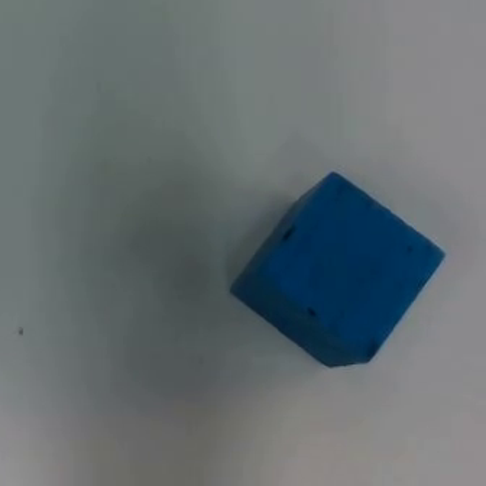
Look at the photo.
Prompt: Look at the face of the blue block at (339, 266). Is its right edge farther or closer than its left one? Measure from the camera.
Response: farther

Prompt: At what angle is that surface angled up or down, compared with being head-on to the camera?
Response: 11° up

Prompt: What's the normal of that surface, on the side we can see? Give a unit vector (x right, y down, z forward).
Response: [0.17, -0.21, -0.96]

